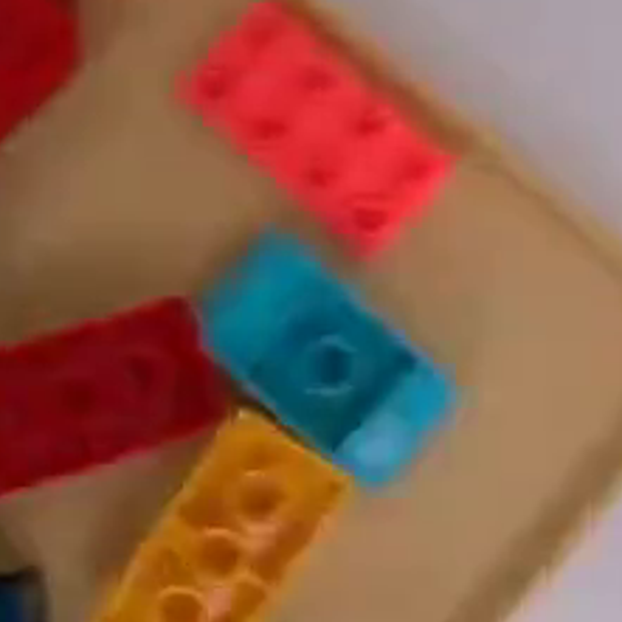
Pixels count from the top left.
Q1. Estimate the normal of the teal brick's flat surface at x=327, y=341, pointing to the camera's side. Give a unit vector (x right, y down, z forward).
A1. (0.06, -0.02, -1.00)

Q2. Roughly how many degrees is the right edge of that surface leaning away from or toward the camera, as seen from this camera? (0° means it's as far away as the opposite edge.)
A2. Away by 4°.

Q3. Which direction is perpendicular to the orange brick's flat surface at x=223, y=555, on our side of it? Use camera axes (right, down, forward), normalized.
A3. (0.09, 0.03, -1.00)

